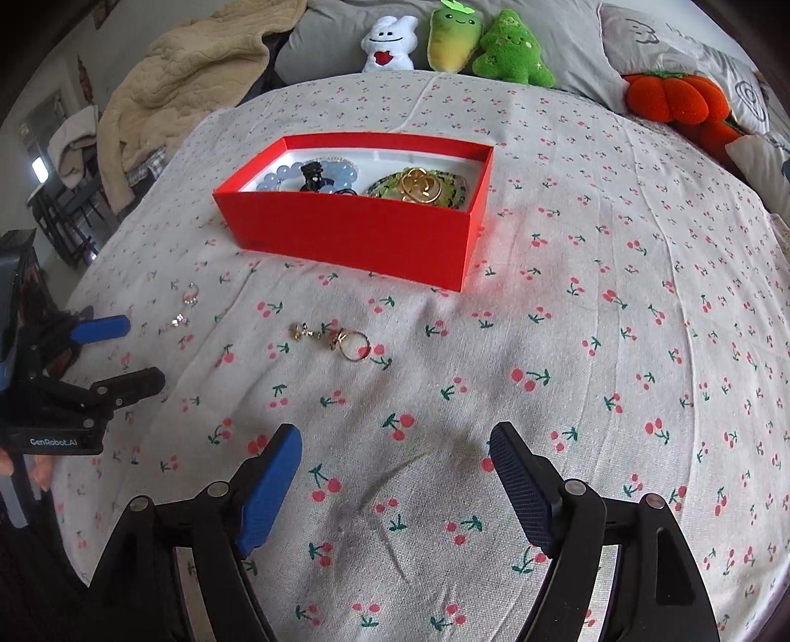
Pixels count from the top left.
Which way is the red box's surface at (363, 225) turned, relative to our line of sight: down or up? down
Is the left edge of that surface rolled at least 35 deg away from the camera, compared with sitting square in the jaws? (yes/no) no
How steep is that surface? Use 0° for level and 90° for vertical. 89 deg
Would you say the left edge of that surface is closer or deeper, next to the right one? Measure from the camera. deeper
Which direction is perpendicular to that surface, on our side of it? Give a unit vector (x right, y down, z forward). x=-0.35, y=0.77, z=-0.54
